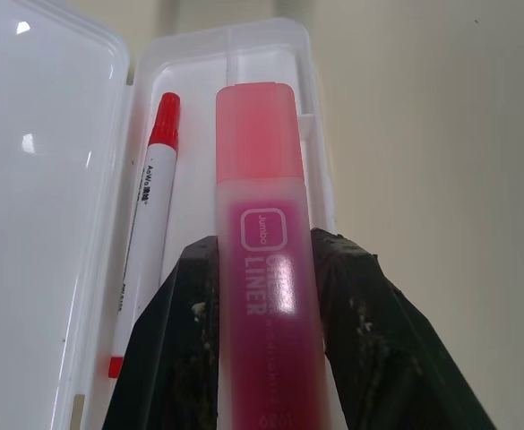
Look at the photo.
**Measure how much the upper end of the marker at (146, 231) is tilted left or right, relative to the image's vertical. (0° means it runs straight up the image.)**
right by 12 degrees

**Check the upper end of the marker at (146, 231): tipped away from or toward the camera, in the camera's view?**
away from the camera

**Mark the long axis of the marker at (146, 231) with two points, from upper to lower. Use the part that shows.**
(176, 94) and (116, 378)

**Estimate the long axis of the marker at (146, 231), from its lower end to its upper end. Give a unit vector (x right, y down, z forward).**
(0.07, -0.91, 0.41)

